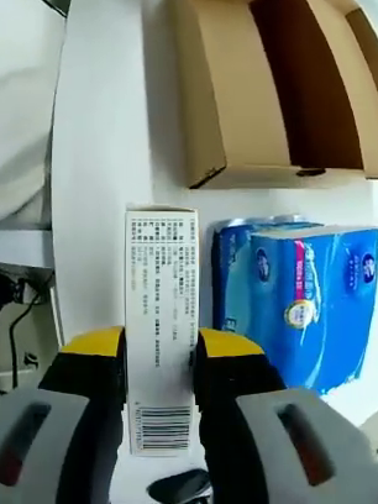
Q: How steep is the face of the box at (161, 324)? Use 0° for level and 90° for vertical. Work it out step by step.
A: Normal (right, down, forward): x=0.13, y=-0.04, z=-0.99
Up: x=0.25, y=0.09, z=-0.96
Result: 10 degrees
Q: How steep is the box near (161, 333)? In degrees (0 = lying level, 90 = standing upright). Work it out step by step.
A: Ends: lower (162, 455); upper (159, 208)
Axis, upper to lower (right, down, forward): x=0.03, y=1.00, z=-0.04
Up: x=0.25, y=0.09, z=-0.96
Result: 8 degrees
